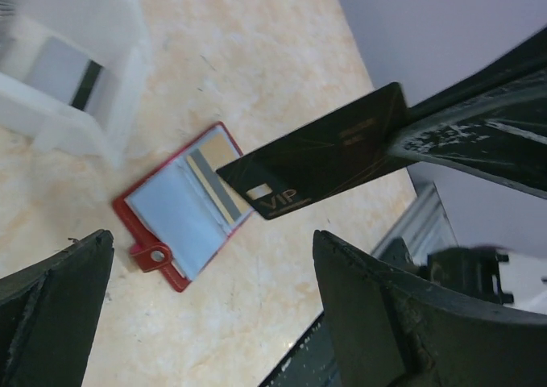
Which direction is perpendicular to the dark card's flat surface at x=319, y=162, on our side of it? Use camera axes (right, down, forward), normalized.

x=0.09, y=0.75, z=-0.65

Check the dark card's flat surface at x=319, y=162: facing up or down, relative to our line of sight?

down

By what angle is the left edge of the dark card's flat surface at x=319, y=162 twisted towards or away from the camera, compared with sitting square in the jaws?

1 degree away

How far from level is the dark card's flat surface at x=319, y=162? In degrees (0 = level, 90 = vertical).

69 degrees

